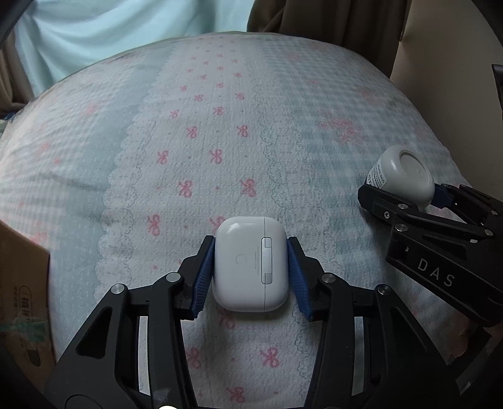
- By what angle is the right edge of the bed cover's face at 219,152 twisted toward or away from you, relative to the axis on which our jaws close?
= away by 1 degree
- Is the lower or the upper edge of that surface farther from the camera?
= upper
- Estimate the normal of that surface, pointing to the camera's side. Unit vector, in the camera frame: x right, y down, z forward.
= [0.04, -0.44, -0.90]
